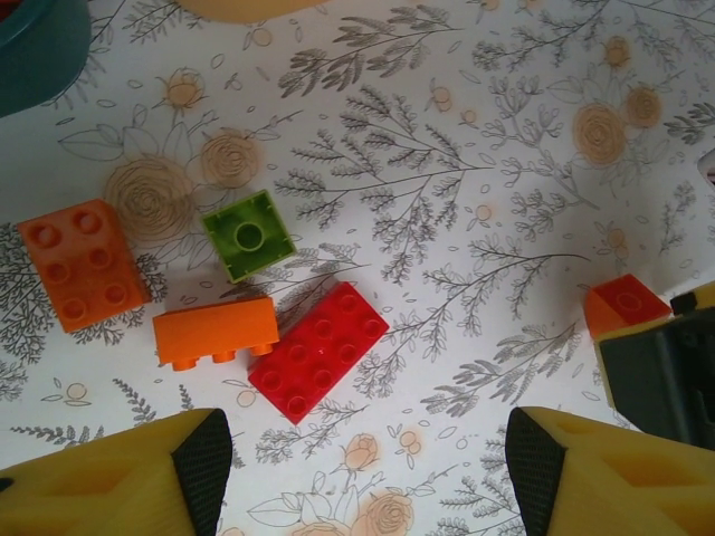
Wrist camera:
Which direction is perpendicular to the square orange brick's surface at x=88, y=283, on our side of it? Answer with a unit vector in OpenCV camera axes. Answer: x=0.26, y=-0.02, z=-0.96
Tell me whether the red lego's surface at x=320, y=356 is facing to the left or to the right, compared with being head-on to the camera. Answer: to the right
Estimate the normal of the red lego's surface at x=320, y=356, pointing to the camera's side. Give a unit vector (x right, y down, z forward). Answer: x=0.25, y=-0.04, z=-0.97
